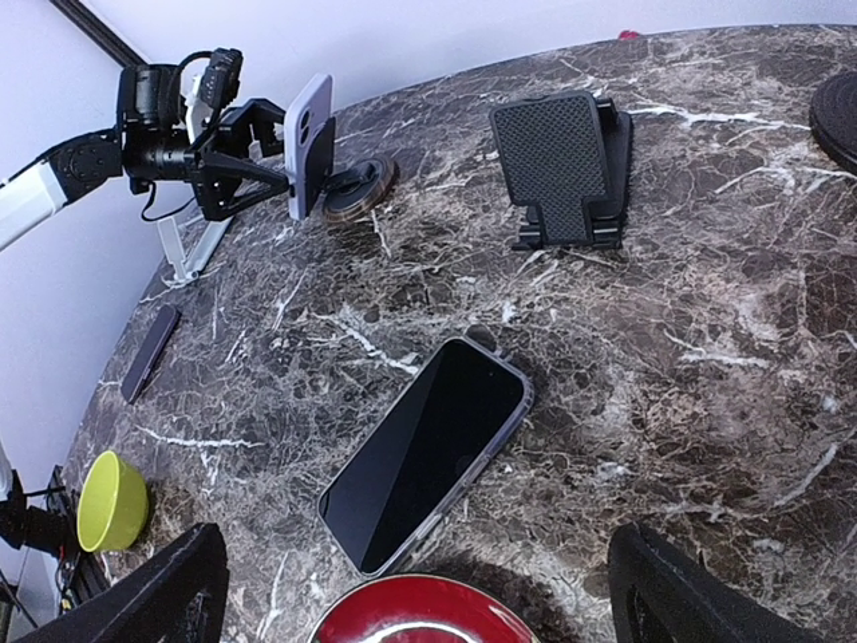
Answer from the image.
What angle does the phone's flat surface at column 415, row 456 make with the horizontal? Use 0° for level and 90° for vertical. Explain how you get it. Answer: Normal (right, down, forward): [-0.51, -0.48, -0.71]
Up: [-0.50, -0.49, -0.71]
Result: 0 degrees
